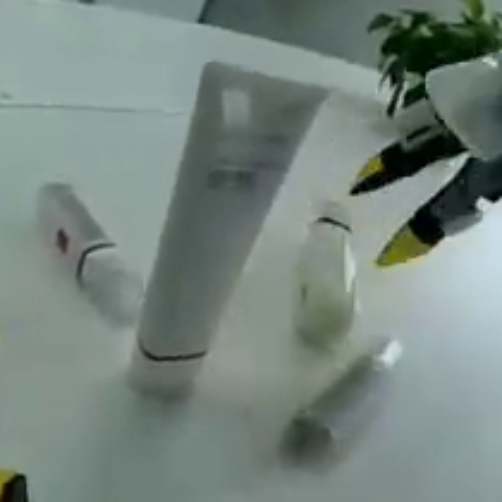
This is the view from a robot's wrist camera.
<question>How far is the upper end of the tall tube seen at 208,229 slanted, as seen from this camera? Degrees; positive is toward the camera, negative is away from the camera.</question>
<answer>33</answer>
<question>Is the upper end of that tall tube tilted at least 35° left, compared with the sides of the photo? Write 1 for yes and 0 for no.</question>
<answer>0</answer>
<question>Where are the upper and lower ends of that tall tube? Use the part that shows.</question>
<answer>272,69 and 151,391</answer>
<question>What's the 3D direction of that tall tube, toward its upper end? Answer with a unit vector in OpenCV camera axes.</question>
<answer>[0.35, -0.80, -0.50]</answer>
